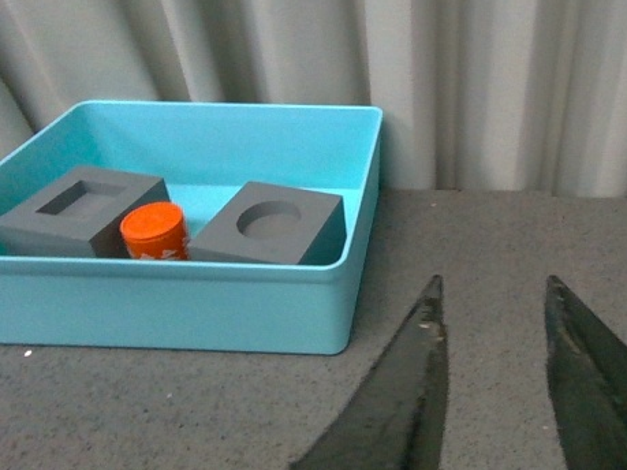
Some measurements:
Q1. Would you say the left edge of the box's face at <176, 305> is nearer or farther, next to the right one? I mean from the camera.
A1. farther

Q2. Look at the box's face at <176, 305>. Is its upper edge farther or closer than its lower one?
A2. closer

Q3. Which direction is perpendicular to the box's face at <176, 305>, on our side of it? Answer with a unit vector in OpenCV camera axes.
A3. x=-0.20, y=0.69, z=-0.69

